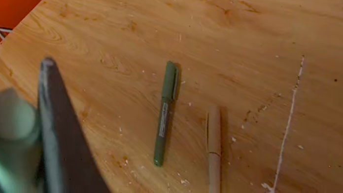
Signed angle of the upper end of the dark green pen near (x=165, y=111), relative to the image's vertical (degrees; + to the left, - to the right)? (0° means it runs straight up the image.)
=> -10
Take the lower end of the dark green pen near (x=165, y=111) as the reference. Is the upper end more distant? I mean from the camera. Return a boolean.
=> True
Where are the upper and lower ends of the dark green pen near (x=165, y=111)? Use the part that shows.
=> (x=174, y=62) and (x=156, y=165)
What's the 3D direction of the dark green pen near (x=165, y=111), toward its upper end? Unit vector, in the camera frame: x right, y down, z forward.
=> [0.24, -0.82, 0.52]
